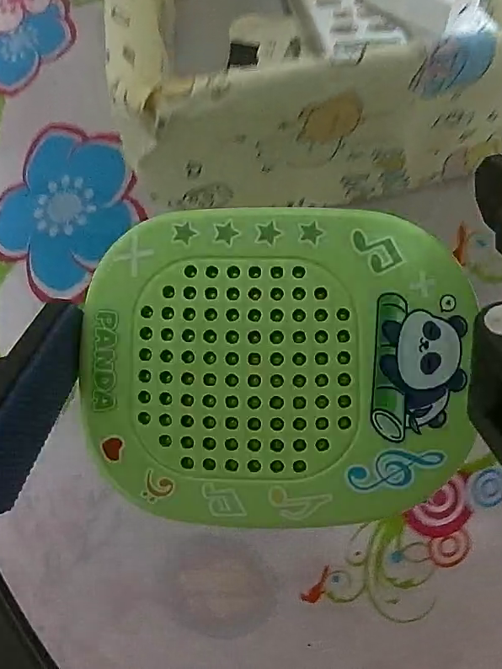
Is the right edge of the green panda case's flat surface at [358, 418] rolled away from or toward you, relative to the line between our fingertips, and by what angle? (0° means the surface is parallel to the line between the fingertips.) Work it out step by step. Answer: Normal (right, down, forward): [-0.08, -0.07, -0.99]
Line between the fingertips: [1.00, 0.01, -0.04]
Result: 2° toward
